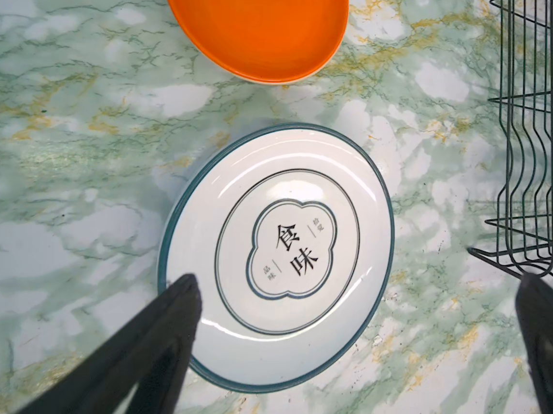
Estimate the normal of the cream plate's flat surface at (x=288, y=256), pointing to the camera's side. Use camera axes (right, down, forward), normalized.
(0.27, 0.18, -0.95)

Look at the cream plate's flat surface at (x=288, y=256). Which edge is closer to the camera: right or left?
the left edge

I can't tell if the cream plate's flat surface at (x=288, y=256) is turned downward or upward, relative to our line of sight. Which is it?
downward

